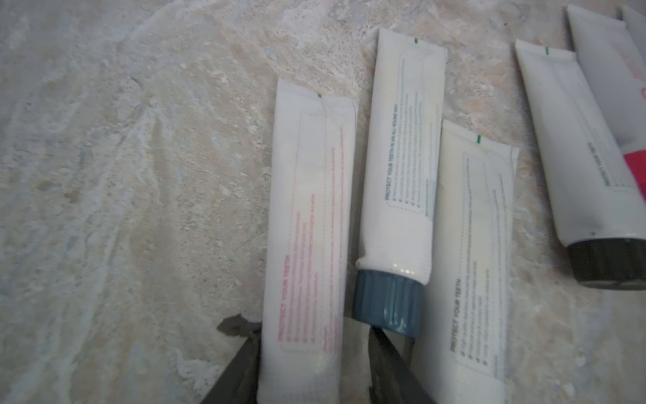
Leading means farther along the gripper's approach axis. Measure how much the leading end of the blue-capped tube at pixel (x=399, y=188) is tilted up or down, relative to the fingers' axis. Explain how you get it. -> Ends: upper (x=418, y=23); lower (x=383, y=337)
Axis, lower to upper (right, down, forward): (0.23, -0.91, 0.36)
Fingers: (-0.01, -0.45, 0.89)
Result: 42° up.
